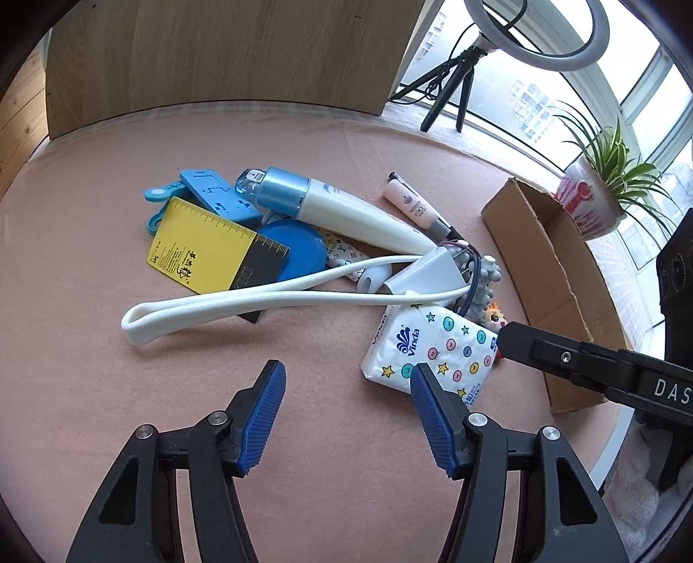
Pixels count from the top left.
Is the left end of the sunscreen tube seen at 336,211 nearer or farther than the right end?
nearer
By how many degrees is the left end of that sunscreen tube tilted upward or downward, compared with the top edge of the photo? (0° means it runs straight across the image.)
22° up
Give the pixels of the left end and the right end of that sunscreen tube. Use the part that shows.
238,176 and 432,253
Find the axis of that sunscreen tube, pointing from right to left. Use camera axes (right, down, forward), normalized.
x=-0.90, y=-0.30, z=-0.31
